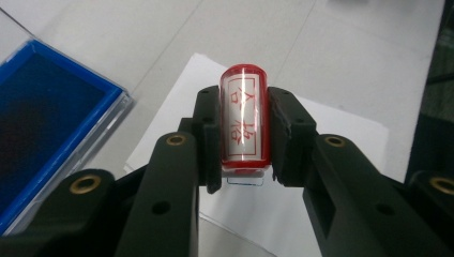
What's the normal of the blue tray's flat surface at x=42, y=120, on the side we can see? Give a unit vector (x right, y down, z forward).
[0.03, -0.35, -0.94]
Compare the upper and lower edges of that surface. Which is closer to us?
lower
